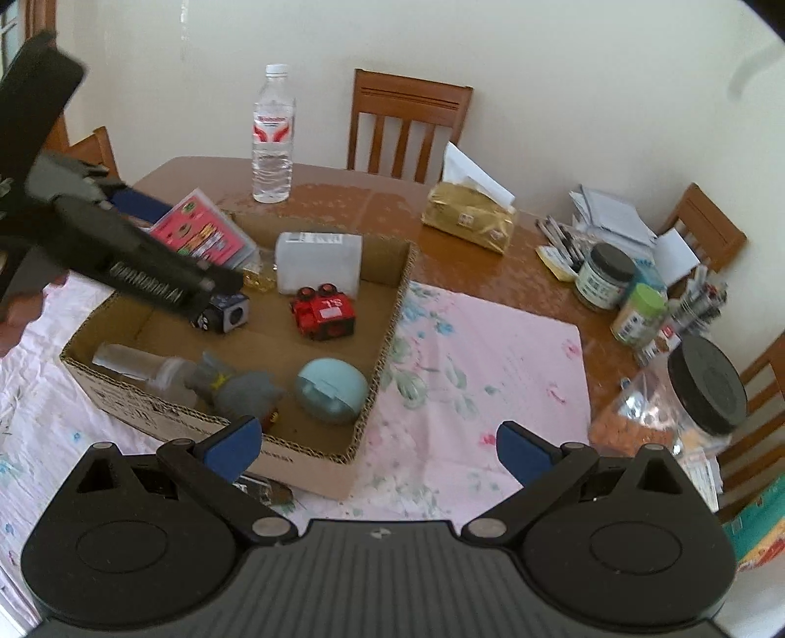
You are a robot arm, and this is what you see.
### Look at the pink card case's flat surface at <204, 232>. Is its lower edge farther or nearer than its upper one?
nearer

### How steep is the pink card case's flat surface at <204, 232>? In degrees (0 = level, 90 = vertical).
21 degrees

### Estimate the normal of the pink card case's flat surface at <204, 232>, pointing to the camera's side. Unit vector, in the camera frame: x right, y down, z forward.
(0.00, -0.44, -0.90)

